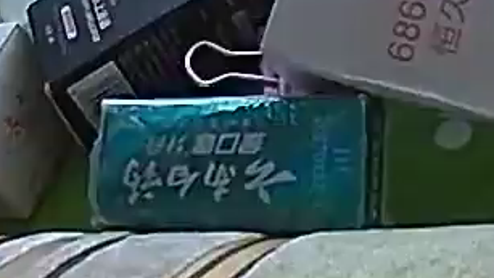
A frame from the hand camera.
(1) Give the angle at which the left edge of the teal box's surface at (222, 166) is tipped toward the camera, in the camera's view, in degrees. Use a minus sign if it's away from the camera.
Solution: -26
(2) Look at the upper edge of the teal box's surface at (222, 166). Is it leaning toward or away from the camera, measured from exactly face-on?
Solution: Away from the camera.
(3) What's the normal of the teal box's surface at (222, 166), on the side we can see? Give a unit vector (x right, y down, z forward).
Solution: (-0.41, -0.16, -0.90)
